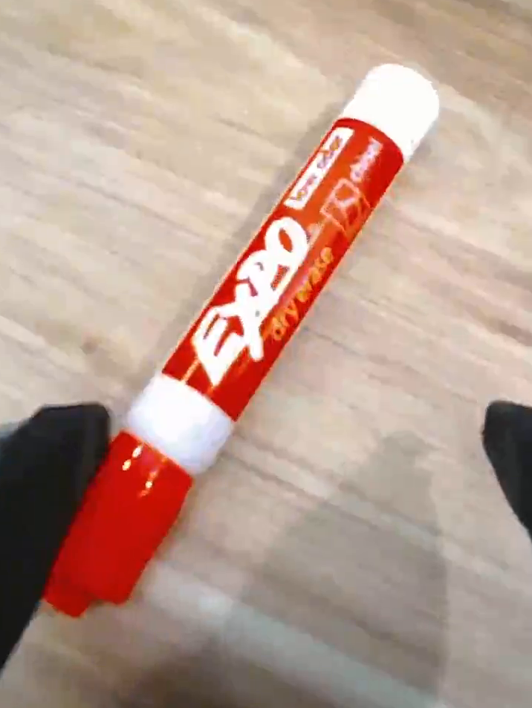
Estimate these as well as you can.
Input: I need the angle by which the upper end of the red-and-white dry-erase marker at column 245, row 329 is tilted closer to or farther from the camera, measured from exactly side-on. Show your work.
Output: Ends: upper column 414, row 71; lower column 60, row 611
Axis, lower to upper (right, down, forward): [0.53, -0.83, 0.20]
Result: farther by 15°
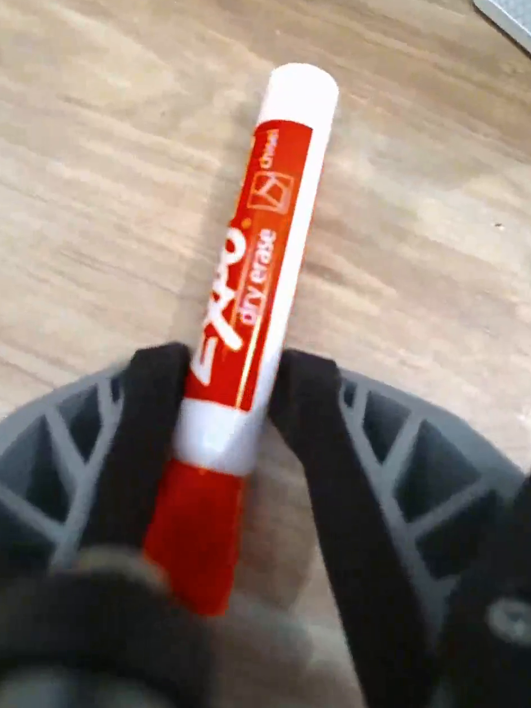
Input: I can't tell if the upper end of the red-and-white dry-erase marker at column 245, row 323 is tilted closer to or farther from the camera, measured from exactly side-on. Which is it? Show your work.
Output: Ends: upper column 307, row 65; lower column 175, row 608
Axis, lower to upper (right, down, forward): [0.23, -0.97, 0.10]
Result: farther
